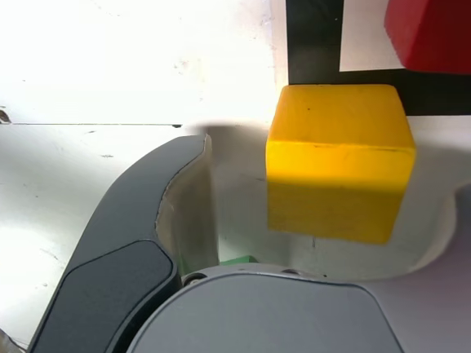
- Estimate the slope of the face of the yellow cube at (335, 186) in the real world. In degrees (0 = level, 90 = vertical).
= 5°.
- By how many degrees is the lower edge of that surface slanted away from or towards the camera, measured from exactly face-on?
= Away by 36°.
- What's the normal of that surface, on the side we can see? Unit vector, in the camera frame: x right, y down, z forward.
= (-0.26, 0.57, -0.78)
